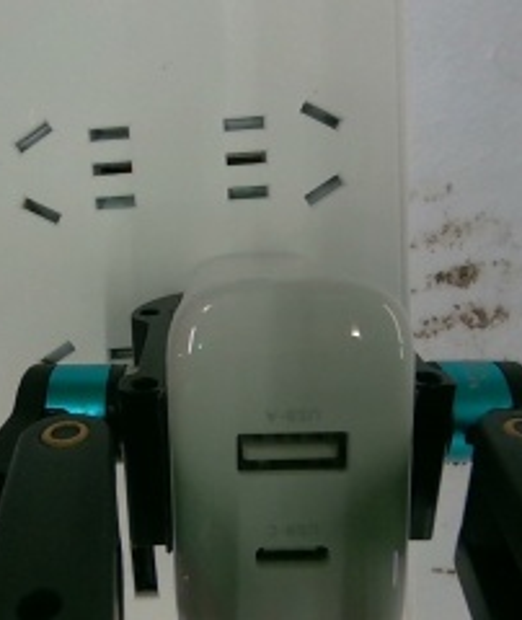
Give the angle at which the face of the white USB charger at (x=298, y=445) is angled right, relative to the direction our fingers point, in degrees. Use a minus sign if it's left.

-3

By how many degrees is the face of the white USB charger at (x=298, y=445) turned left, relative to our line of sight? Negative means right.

-7

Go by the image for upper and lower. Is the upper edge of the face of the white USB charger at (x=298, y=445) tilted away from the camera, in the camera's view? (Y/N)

N

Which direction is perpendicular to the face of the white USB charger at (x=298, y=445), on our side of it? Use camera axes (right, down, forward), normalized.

[0.06, 0.15, -0.99]

